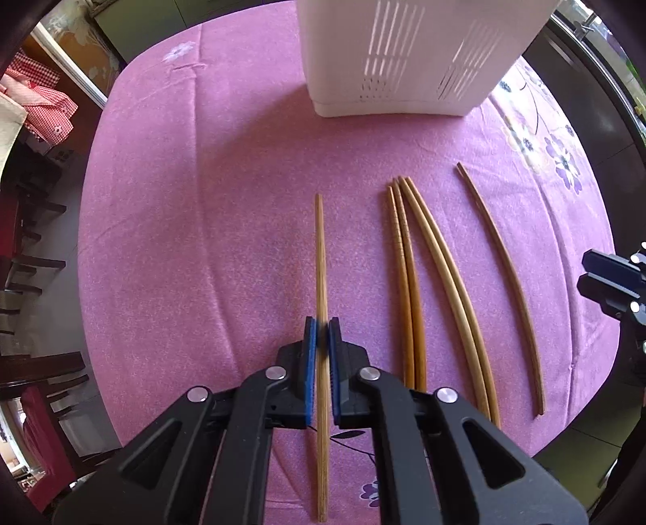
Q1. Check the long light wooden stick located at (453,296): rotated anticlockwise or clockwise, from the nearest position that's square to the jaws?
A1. Anticlockwise

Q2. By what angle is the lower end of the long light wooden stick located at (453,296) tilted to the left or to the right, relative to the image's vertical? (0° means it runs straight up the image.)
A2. To the right by 19 degrees

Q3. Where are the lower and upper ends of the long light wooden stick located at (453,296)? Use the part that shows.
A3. (486,420) and (400,177)

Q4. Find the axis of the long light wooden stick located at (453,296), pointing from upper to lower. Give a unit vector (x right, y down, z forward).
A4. x=0.38, y=0.92, z=-0.12

